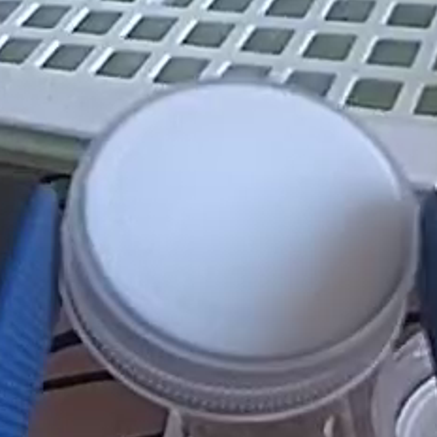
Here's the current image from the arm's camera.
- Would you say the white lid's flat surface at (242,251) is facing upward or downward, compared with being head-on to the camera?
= up
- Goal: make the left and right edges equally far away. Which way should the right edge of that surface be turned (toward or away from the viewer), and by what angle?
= turn it away from the viewer by 3 degrees
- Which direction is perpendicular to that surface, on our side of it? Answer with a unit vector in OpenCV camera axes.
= (-0.07, -0.36, -0.93)
